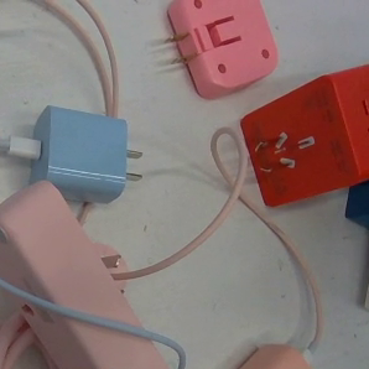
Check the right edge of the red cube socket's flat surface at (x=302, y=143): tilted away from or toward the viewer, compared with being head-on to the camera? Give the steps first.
Normal (right, down, forward): [-0.71, 0.25, -0.65]
Result: Toward.

